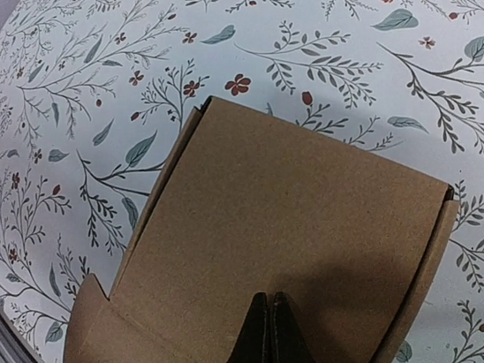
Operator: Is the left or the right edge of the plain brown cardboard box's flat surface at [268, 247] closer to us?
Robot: the right edge
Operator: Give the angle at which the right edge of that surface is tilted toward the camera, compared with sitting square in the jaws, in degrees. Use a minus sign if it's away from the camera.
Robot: 12
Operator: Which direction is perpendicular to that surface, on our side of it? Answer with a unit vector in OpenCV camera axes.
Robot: (-0.28, -0.22, -0.93)
